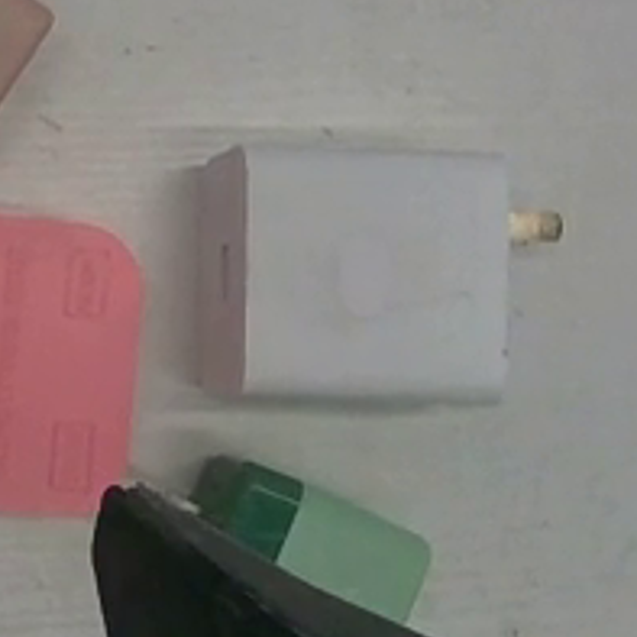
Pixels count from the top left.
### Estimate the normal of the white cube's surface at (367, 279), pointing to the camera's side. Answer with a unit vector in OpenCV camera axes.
[0.37, -0.03, -0.93]

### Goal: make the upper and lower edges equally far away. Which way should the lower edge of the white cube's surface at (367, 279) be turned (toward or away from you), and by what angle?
turn it 4° away from me

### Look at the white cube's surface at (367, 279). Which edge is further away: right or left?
the right edge

